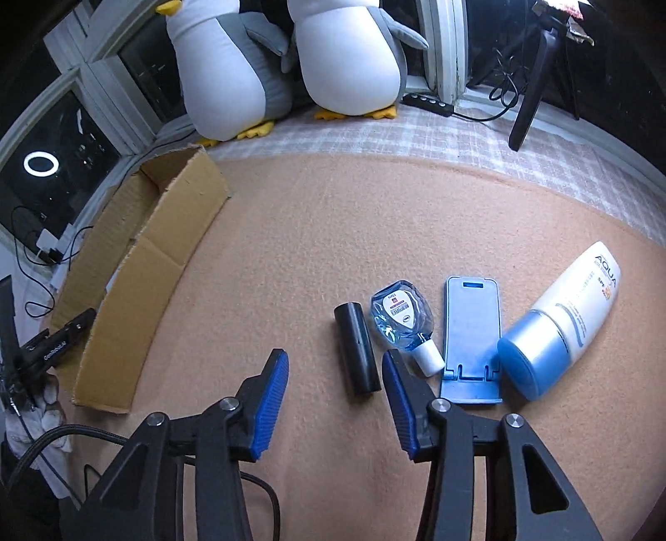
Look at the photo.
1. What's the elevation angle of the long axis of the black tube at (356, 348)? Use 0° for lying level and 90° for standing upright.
4 deg
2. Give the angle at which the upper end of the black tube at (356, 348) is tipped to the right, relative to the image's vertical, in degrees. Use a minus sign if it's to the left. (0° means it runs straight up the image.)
-11
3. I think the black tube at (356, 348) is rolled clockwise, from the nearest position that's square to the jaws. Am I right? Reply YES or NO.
NO
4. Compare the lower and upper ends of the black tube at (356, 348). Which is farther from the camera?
Upper
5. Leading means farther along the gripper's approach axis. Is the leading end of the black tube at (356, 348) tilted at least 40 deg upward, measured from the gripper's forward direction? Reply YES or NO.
YES
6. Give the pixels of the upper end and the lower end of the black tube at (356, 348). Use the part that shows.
(347, 303) and (365, 394)
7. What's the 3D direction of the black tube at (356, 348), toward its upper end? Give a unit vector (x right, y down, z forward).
[-0.17, -0.87, 0.46]
